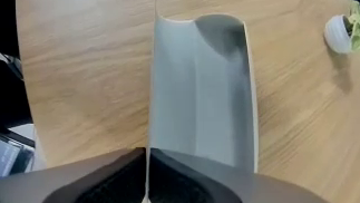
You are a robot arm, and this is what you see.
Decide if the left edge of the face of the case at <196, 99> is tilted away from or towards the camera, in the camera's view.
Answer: Towards.
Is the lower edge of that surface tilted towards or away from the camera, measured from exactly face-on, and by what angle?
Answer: Towards by 5°.
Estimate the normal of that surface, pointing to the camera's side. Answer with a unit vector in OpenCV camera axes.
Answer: (0.29, -0.07, -0.95)
